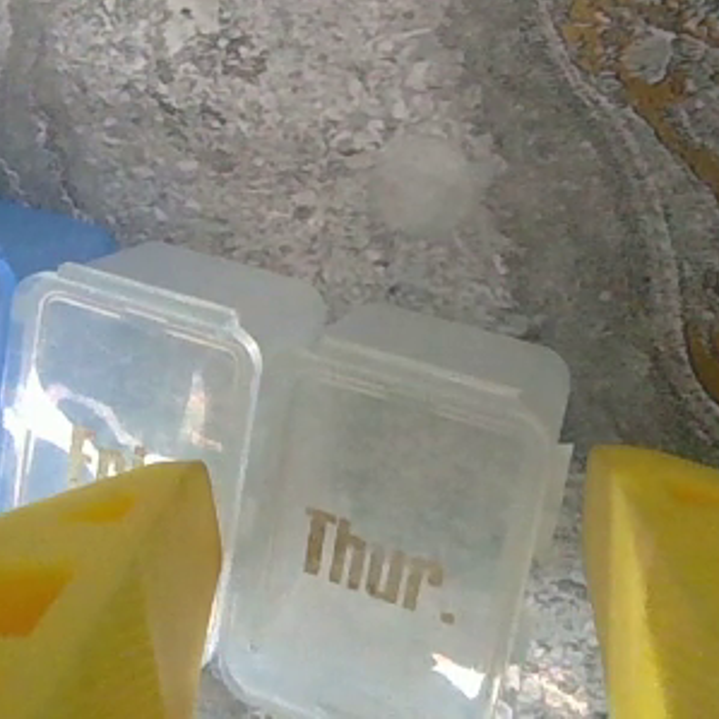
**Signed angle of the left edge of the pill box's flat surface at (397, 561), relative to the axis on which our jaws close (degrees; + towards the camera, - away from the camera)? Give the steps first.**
Normal (right, down, forward): (-0.31, 0.26, -0.92)
Line between the fingertips: (1.00, -0.01, -0.04)
Result: -16

